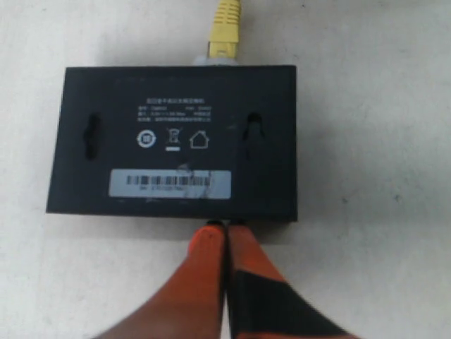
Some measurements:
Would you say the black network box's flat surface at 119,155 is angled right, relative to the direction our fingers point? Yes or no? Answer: no
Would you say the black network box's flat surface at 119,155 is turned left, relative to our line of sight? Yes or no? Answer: yes
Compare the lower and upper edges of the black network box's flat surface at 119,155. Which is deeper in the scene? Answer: upper
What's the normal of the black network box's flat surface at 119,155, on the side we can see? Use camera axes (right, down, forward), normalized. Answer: (-0.11, -0.19, -0.98)
